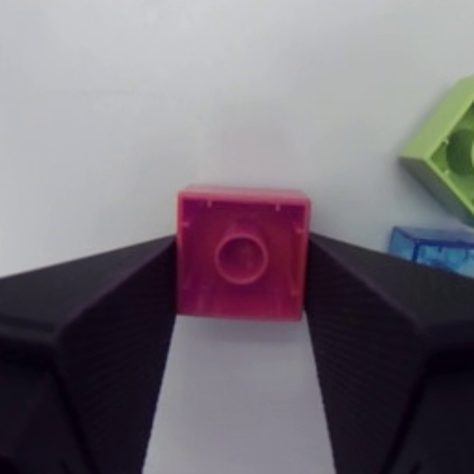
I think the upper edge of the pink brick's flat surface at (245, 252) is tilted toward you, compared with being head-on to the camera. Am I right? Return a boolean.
True
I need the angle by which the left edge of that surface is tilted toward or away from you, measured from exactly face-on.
Away by 1°.
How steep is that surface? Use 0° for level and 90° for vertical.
1°.
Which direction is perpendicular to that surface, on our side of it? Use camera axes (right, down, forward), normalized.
[-0.03, 0.22, -0.98]
